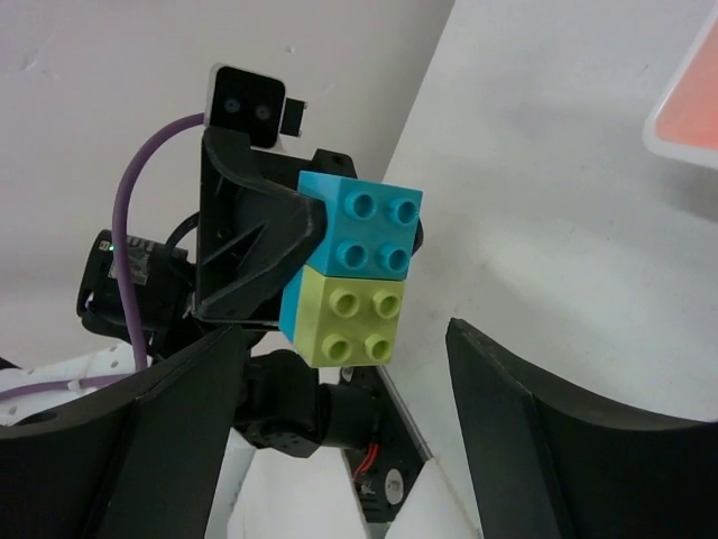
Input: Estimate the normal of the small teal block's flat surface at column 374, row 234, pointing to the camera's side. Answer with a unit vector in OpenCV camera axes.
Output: (0.36, 0.19, -0.91)
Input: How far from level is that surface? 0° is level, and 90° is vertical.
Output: 89°
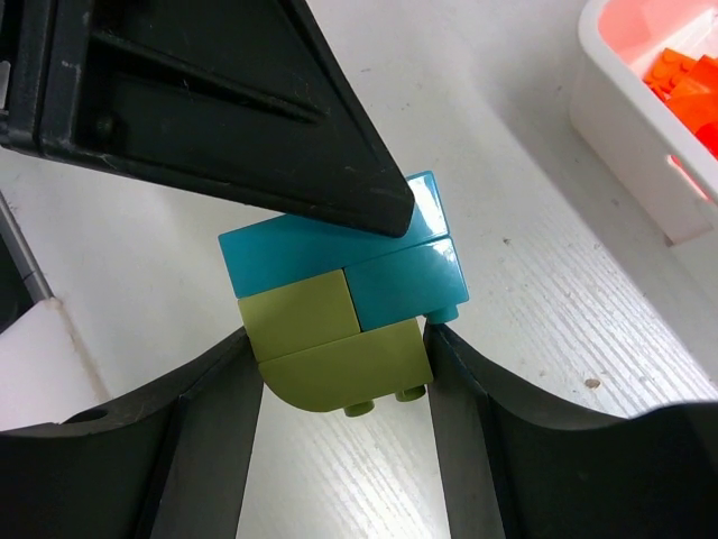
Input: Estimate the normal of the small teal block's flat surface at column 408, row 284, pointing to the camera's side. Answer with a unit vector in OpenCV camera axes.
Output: (-0.02, 0.04, -1.00)
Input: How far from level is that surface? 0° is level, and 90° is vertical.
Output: 15°
